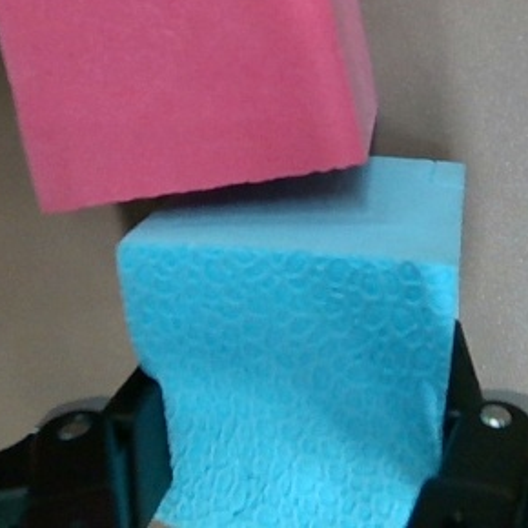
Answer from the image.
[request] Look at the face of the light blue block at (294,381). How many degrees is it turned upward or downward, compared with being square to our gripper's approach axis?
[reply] Down by 6 degrees
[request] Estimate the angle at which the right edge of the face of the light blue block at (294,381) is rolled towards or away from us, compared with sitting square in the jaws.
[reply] Towards by 8 degrees
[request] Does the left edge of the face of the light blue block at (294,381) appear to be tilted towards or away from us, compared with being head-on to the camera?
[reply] Away
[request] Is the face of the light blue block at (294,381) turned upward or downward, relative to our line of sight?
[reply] Down
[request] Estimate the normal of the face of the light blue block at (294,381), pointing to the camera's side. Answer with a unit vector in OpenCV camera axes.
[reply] (-0.25, 0.43, -0.87)
